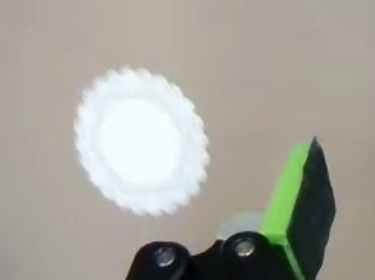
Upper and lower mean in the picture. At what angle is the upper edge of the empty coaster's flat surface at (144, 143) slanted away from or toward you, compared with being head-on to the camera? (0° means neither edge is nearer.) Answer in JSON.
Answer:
{"direction": "toward", "degrees": 7}
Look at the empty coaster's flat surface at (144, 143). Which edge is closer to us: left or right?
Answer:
the right edge
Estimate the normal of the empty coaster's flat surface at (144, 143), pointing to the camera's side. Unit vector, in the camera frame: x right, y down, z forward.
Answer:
x=-0.11, y=0.11, z=-0.99
